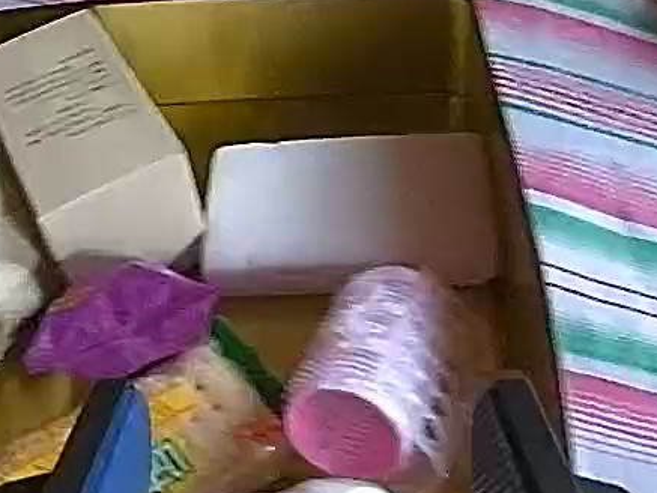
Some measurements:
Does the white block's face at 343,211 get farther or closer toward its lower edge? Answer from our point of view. closer
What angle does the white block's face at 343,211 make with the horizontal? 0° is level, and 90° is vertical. 4 deg
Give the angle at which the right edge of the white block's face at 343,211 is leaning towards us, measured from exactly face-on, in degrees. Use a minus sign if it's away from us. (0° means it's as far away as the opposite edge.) 3
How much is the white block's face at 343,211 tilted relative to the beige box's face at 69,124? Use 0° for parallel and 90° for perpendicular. 3 deg
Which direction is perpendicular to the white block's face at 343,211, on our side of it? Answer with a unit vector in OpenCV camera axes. [-0.06, -0.59, -0.80]
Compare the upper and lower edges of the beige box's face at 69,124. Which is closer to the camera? lower
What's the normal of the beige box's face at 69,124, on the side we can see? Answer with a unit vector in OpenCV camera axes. [-0.06, -0.63, -0.77]
